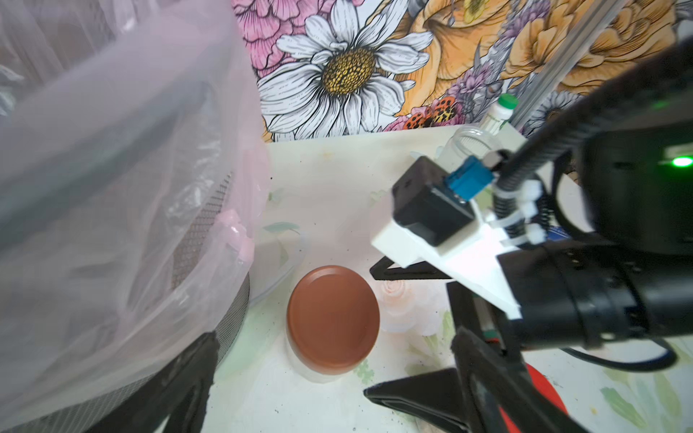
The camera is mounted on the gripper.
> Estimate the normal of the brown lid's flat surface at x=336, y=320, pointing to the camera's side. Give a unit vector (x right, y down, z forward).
x=0.27, y=-0.59, z=-0.76
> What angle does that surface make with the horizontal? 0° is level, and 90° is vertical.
5 degrees
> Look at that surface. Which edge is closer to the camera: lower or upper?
lower
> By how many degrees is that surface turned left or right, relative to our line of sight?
right by 15 degrees
